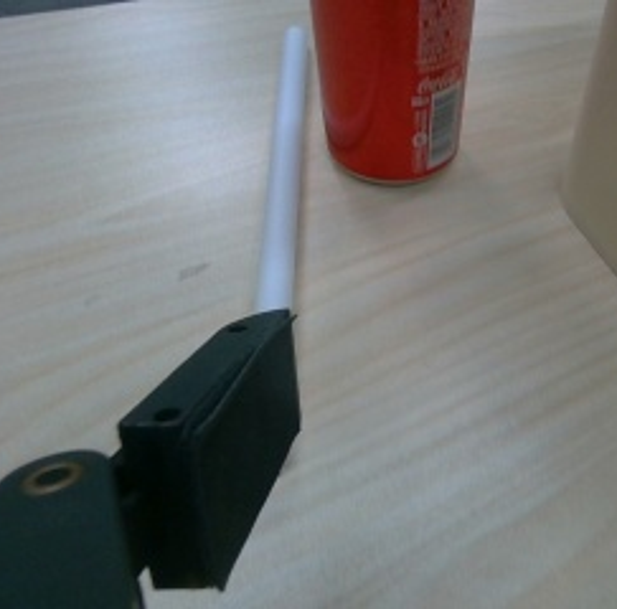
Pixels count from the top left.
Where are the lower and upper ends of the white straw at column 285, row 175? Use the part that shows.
column 274, row 311 and column 298, row 26
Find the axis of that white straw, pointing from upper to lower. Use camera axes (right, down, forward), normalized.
(-0.03, 0.81, -0.58)
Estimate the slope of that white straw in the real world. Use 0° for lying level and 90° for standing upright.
1 degree
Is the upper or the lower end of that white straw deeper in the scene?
the upper end
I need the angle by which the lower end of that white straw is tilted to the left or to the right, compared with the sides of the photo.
5 degrees to the left
